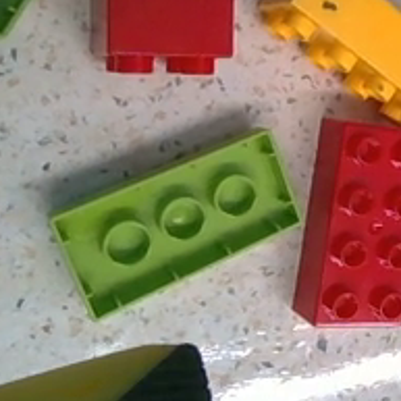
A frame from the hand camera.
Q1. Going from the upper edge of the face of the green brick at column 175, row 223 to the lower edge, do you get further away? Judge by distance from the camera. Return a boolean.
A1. True

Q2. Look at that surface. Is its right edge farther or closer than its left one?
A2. Farther

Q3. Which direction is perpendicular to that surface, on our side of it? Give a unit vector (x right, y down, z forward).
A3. [0.22, 0.13, -0.97]

